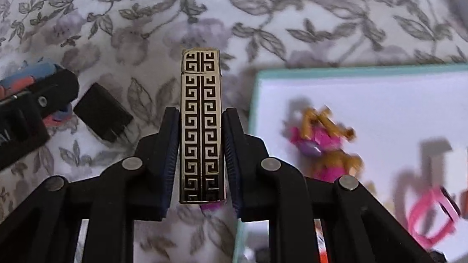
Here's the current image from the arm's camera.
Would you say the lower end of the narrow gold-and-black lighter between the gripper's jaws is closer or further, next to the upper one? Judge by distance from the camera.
closer
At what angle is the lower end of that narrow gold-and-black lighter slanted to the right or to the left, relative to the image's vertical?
1 degree right
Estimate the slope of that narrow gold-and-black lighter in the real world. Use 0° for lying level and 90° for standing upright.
3 degrees
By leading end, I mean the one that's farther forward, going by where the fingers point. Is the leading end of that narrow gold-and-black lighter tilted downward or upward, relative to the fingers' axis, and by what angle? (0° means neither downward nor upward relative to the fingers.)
41 degrees up
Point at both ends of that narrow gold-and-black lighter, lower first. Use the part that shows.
(x=203, y=204) and (x=199, y=48)
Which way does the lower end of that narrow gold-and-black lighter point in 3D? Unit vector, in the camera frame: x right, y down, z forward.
[0.08, 0.96, -0.27]
